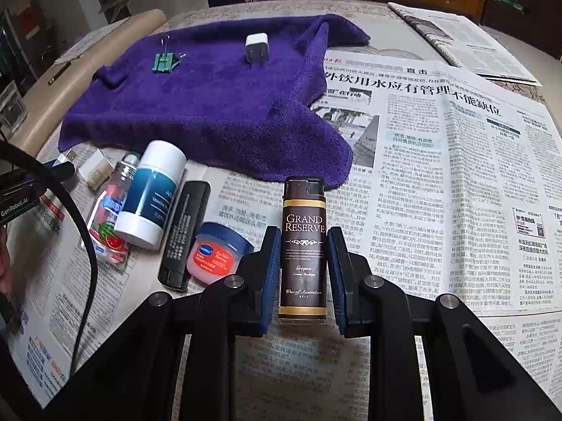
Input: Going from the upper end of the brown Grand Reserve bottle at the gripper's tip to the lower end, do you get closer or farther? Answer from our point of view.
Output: Closer.
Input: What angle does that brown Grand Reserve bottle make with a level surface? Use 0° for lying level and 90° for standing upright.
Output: 3 degrees.
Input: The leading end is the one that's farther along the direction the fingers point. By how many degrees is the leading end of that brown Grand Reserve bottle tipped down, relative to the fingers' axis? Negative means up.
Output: -43
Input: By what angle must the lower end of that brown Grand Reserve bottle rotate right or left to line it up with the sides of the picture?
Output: Turn it 2 degrees right.
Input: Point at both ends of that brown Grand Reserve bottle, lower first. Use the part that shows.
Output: (x=301, y=323) and (x=305, y=176)
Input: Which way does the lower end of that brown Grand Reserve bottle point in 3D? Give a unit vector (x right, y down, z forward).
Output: x=-0.07, y=0.92, z=-0.39
